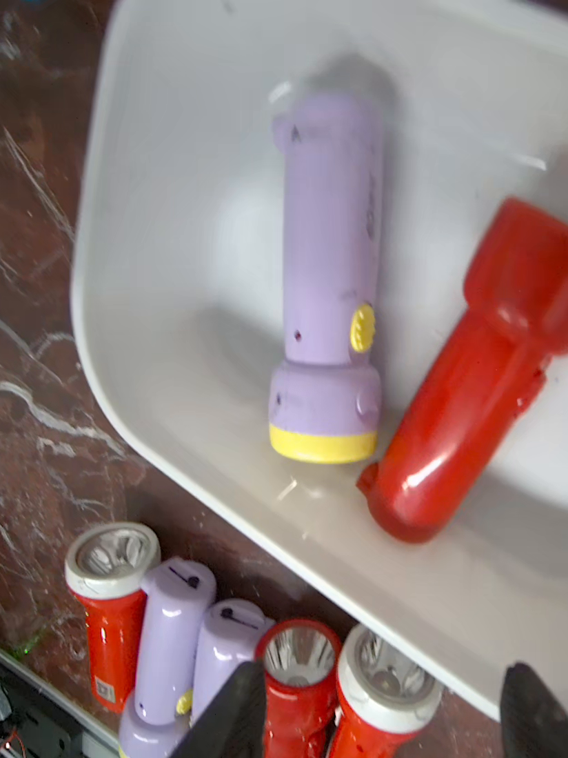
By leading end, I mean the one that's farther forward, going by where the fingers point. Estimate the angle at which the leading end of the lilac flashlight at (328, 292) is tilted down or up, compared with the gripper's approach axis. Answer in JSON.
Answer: {"direction": "up", "degrees": 74}
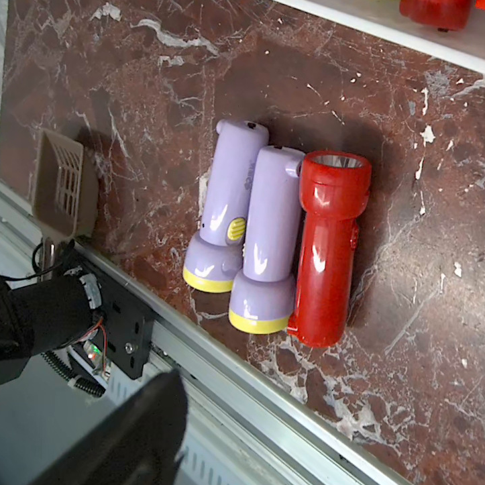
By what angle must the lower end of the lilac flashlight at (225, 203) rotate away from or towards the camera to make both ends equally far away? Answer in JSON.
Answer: {"turn": "towards", "degrees": 18}
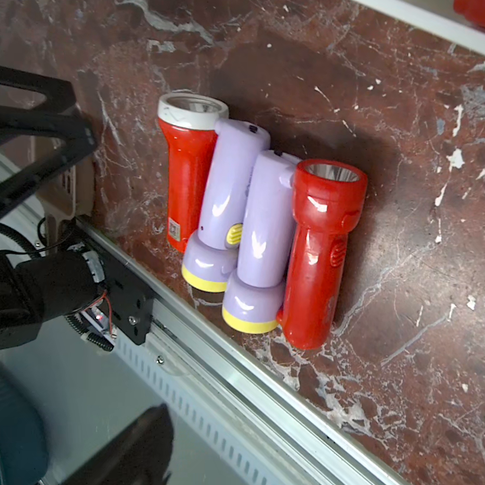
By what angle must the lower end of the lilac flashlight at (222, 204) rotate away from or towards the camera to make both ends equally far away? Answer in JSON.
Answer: {"turn": "towards", "degrees": 24}
